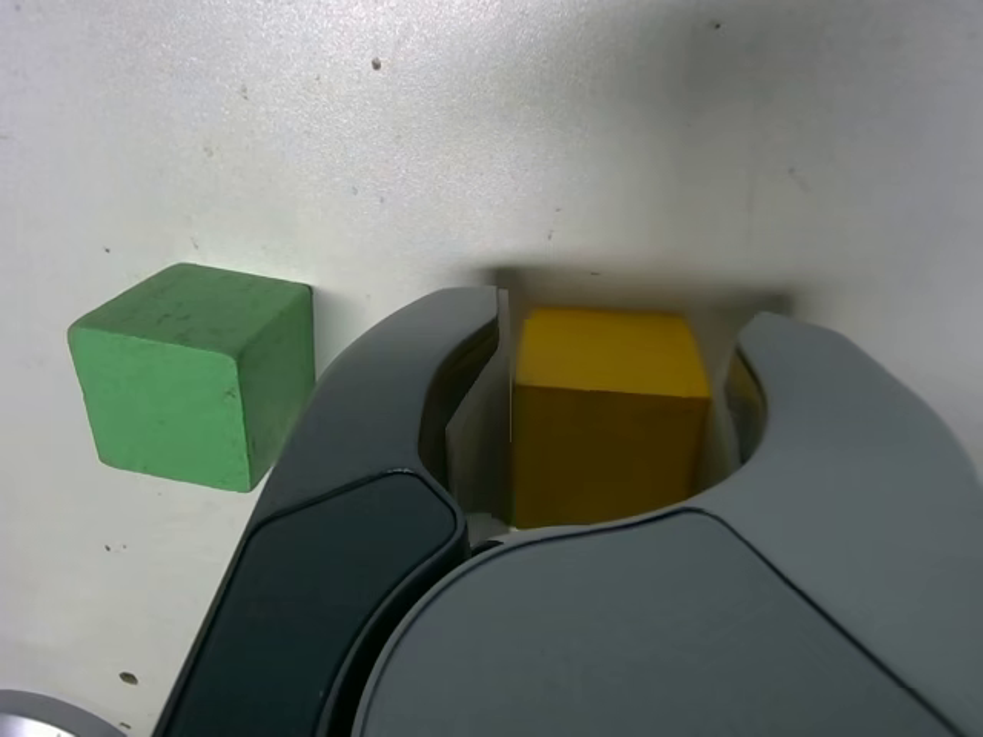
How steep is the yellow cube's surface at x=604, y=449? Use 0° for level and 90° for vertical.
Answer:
8°
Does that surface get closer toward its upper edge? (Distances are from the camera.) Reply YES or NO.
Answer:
YES
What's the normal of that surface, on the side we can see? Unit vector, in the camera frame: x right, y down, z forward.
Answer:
[-0.10, 0.38, -0.92]
